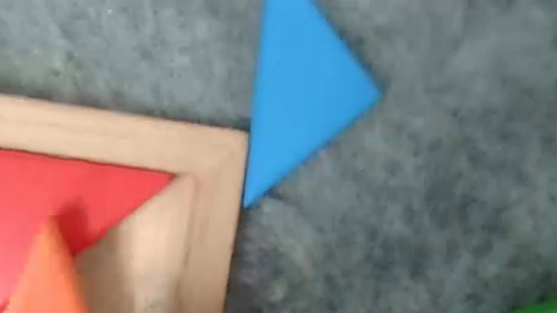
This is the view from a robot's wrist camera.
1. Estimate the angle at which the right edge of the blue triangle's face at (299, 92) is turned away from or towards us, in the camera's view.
9 degrees away
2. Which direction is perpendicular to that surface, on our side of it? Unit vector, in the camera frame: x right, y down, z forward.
[0.13, -0.04, -0.99]
